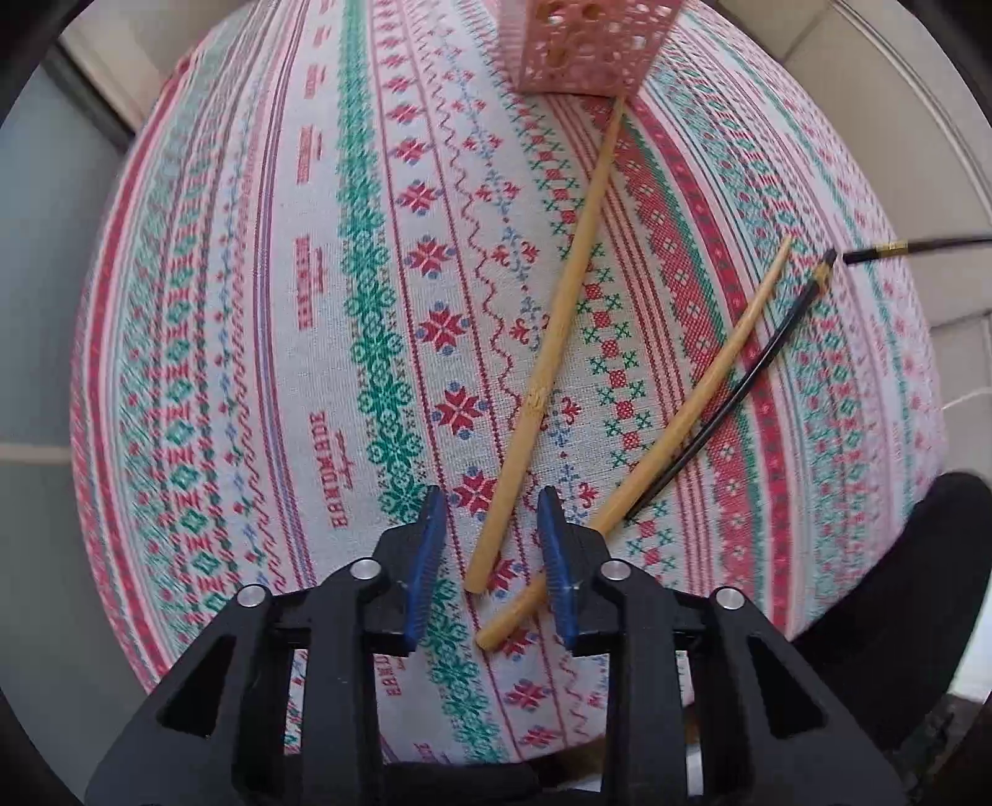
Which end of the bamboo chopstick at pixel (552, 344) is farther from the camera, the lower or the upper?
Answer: the upper end
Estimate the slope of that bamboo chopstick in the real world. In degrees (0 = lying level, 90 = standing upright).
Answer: 1°
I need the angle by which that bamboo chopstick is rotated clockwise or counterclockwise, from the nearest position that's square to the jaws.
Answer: 19° clockwise
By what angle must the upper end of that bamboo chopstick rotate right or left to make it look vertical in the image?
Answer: turn it 17° left
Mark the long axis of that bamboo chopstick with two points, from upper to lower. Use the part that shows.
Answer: (620, 97) and (472, 592)
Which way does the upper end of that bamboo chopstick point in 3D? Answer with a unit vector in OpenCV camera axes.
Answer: [0.31, -0.94, 0.15]
